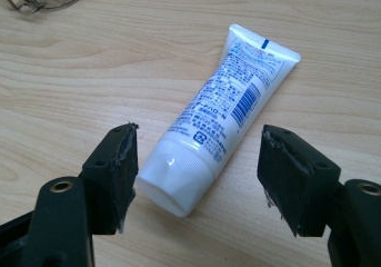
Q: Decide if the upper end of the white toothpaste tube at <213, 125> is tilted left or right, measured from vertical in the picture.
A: Right.
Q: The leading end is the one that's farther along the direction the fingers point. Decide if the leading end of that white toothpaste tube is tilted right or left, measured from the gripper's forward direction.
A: Right.
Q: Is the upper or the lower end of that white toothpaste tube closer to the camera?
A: Lower.
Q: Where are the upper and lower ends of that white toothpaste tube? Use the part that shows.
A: <272, 38> and <158, 205>
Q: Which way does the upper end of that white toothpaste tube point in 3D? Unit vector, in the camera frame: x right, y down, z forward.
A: [0.52, -0.71, 0.48]
